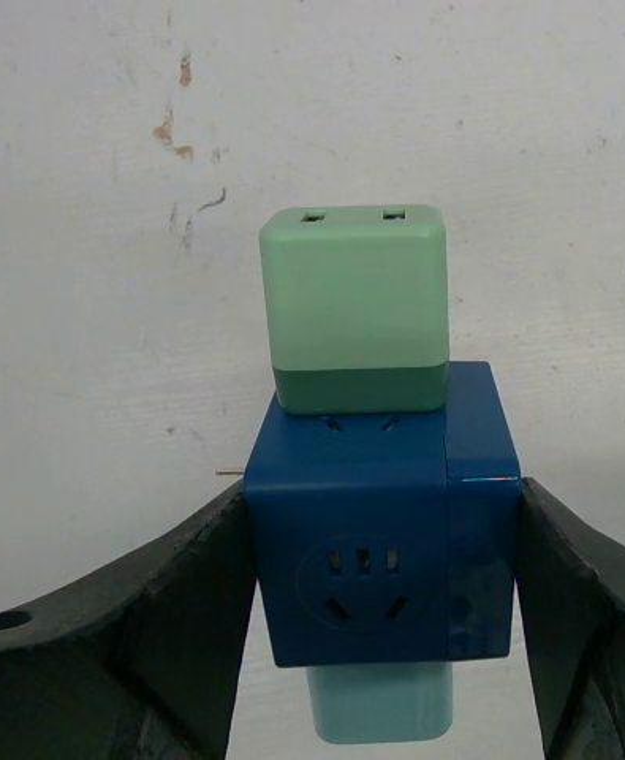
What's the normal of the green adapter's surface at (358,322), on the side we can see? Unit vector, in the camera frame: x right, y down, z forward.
x=-0.10, y=0.39, z=-0.92
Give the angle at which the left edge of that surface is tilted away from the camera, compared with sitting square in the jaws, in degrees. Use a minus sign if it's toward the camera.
-3
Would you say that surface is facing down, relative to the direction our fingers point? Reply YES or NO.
NO
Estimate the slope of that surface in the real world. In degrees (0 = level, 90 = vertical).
30°
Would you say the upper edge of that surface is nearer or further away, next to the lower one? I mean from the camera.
Nearer
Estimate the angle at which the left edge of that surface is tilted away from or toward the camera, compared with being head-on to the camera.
Away by 2°
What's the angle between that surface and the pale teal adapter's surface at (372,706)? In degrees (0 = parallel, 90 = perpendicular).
3°
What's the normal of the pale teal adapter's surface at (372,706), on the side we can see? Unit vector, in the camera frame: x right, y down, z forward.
x=-0.08, y=0.35, z=-0.93
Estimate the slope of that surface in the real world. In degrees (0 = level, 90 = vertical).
27°
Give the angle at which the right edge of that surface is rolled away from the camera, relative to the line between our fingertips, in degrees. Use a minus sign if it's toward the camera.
5
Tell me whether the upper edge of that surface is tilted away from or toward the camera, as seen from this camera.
Toward
